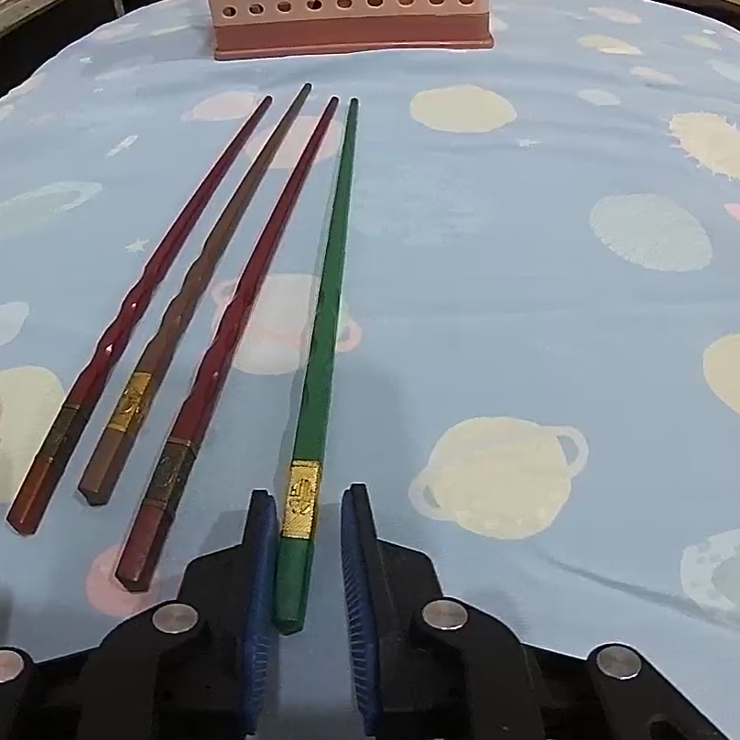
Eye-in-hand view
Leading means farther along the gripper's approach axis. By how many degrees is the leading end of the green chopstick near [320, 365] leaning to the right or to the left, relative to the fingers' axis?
8 deg right

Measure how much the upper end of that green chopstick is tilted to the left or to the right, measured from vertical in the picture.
7 deg right

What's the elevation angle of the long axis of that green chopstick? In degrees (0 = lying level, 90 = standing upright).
1 deg

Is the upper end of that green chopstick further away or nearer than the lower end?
Further away

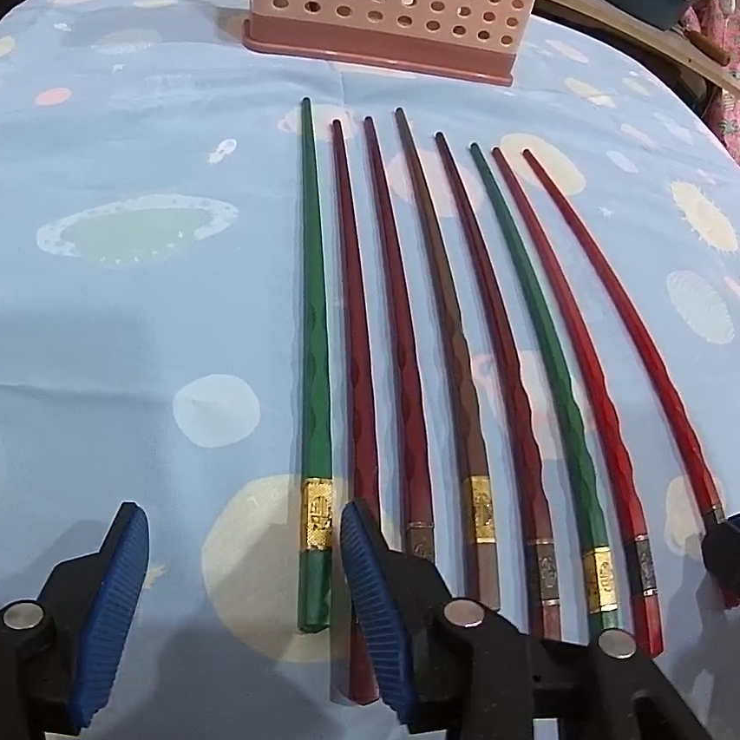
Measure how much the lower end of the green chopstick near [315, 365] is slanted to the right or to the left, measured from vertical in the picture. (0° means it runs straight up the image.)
1 deg right

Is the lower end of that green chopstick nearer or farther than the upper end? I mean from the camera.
Nearer

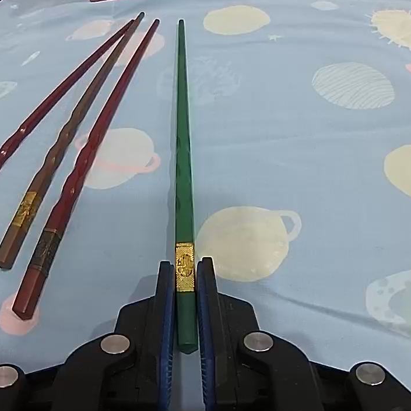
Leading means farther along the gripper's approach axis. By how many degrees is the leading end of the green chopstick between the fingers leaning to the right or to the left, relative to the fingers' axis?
1 deg left

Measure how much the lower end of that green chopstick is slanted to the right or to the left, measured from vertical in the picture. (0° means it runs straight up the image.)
1 deg right

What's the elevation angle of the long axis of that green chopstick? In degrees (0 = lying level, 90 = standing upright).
2 deg

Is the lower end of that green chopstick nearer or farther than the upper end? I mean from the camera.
Nearer

